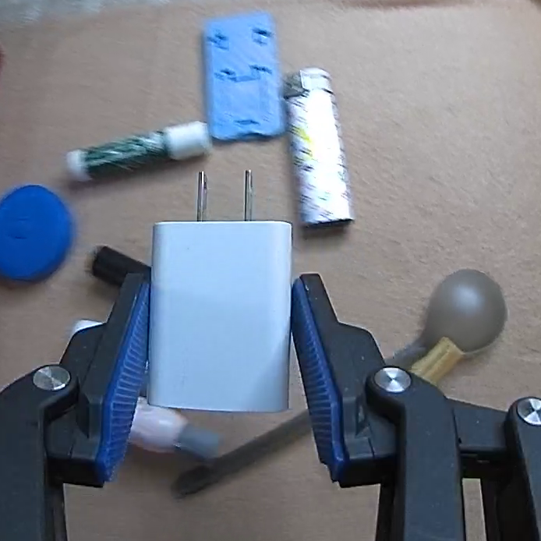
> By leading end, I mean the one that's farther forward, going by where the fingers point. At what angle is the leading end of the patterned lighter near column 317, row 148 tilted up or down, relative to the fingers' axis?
47° up
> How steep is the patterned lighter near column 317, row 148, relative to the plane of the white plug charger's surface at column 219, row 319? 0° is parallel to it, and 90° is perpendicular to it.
10°
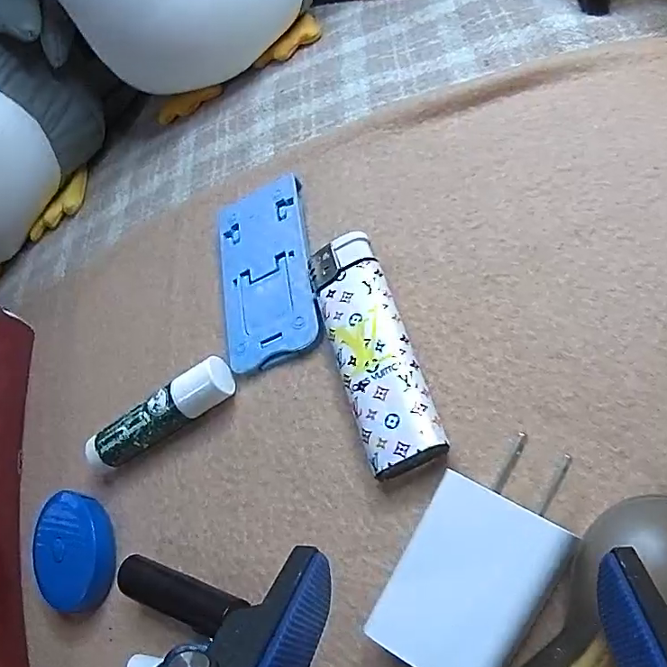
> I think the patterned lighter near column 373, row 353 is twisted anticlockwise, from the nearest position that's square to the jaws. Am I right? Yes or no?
yes
